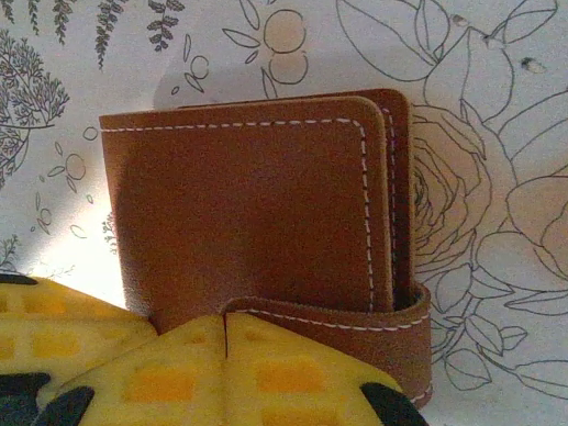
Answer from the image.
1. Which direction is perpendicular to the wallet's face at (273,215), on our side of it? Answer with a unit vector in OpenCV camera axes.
x=-0.42, y=0.30, z=-0.86
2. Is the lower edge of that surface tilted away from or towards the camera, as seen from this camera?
away
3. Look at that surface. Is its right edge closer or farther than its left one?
closer
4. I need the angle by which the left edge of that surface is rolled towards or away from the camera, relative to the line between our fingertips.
33° away
